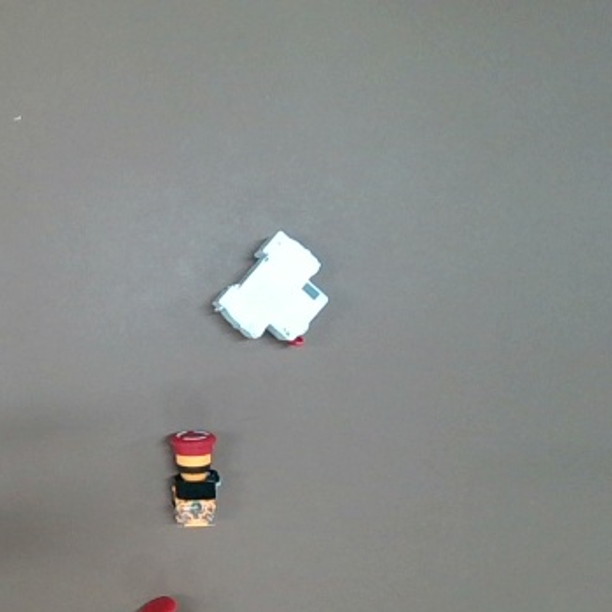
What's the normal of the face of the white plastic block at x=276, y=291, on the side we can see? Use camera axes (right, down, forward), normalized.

(0.27, -0.03, -0.96)

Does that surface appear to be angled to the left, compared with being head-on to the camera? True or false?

false

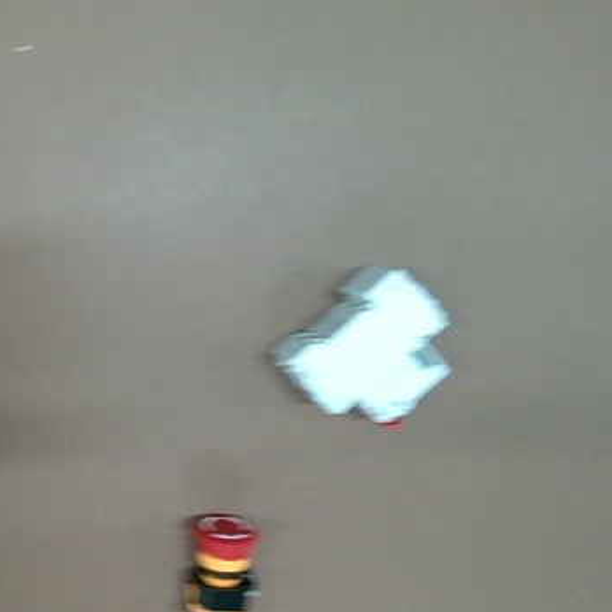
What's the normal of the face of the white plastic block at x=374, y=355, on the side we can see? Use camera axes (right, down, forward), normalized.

(0.34, 0.13, -0.93)

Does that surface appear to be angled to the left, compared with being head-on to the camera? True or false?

false

